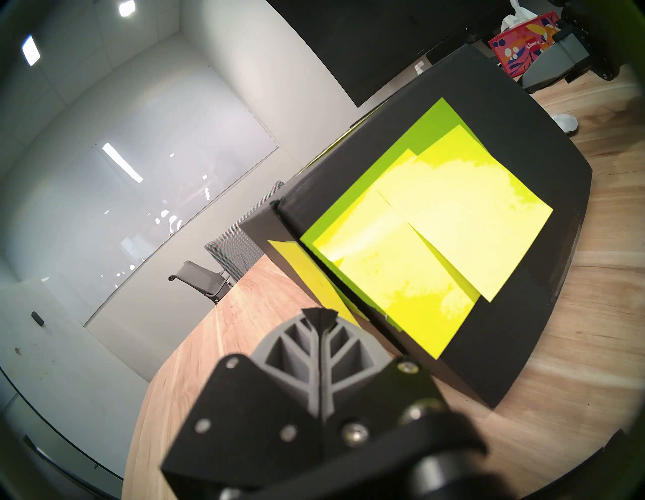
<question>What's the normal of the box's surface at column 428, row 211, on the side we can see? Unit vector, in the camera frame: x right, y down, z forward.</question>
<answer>[0.12, -0.17, -0.98]</answer>
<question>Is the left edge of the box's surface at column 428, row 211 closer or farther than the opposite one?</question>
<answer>closer</answer>
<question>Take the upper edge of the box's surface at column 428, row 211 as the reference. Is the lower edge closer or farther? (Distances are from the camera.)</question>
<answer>closer</answer>
